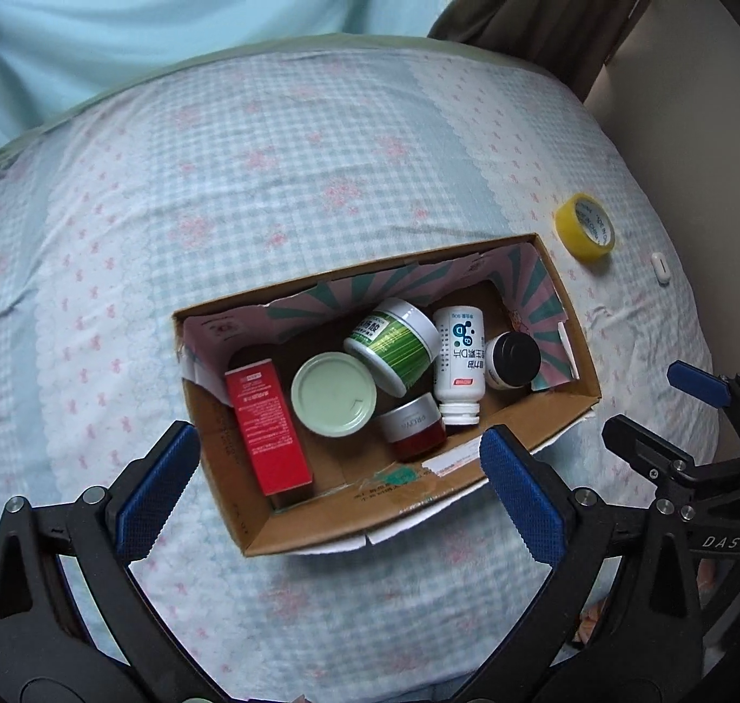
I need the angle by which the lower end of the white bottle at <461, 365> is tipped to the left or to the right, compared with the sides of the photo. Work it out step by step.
Ends: lower <458, 425>; upper <461, 305>
Result: Left by 1°
